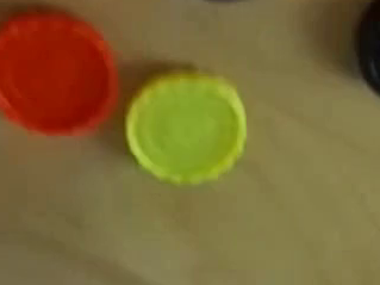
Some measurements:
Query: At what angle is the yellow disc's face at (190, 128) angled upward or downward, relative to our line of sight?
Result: down by 36 degrees
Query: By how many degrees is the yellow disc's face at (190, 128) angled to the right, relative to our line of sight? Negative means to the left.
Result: 5
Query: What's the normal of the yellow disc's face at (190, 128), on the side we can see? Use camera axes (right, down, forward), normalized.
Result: (0.07, 0.59, -0.80)
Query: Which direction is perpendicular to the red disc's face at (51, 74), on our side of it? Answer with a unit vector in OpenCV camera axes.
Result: (0.04, 0.58, -0.81)
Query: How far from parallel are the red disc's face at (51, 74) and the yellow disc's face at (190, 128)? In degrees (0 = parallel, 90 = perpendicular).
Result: 2 degrees
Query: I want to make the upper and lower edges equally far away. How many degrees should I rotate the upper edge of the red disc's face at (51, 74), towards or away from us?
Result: turn it away from us by 32 degrees
